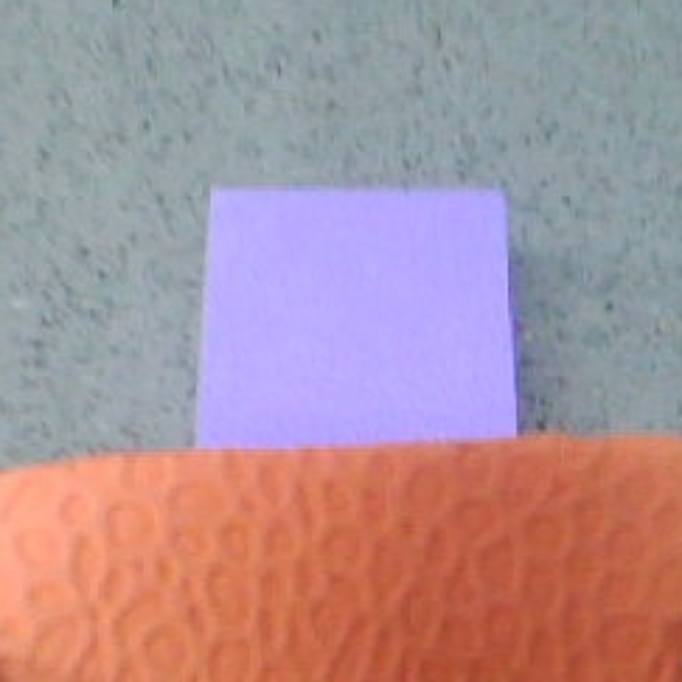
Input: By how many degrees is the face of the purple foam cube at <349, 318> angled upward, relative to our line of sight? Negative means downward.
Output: 29
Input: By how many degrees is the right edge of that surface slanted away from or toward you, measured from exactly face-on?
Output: 0 degrees
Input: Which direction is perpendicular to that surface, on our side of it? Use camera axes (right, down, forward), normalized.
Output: (-0.01, -0.47, -0.88)
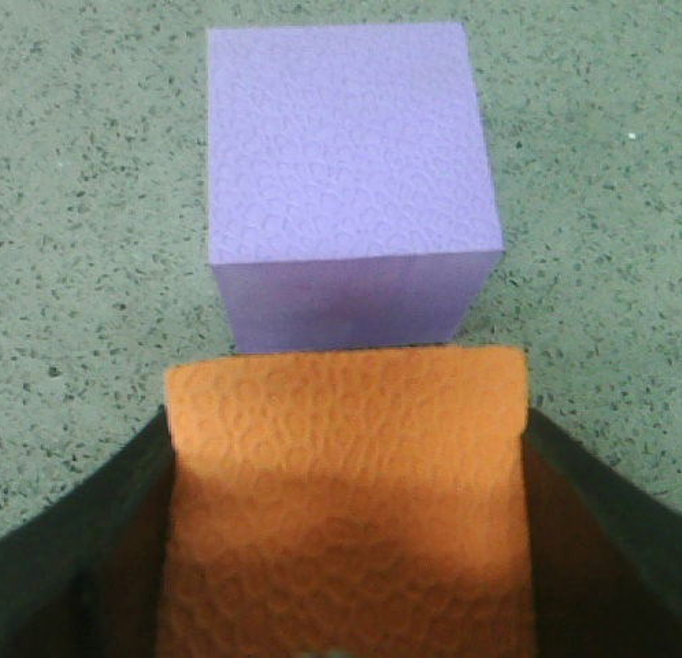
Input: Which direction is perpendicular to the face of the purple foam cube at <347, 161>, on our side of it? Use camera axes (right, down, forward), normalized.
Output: (0.03, -0.35, -0.94)
